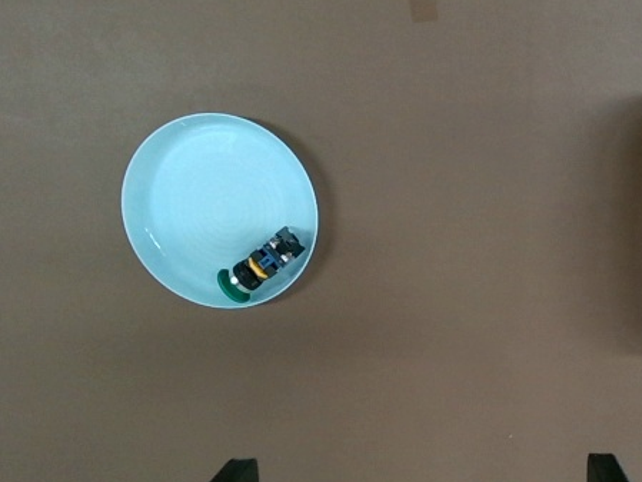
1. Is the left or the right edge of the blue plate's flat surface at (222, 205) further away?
left
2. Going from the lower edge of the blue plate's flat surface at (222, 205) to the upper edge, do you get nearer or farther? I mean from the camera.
nearer
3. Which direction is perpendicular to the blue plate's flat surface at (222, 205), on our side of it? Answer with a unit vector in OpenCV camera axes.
[-0.24, 0.19, -0.95]
